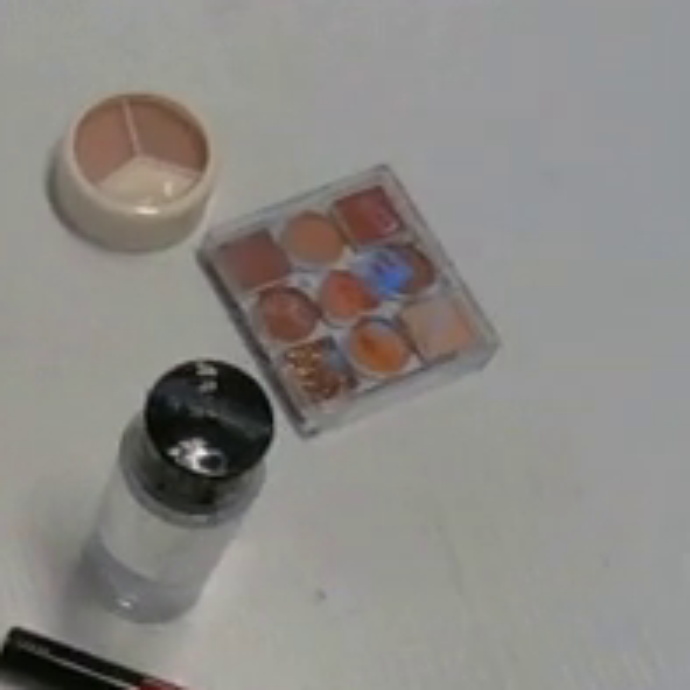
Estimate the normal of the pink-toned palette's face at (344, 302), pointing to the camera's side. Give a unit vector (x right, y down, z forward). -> (0.32, -0.49, -0.81)
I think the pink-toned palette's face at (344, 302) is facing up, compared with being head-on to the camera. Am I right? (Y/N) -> Y
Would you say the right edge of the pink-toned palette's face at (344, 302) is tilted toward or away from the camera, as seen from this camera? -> Away.
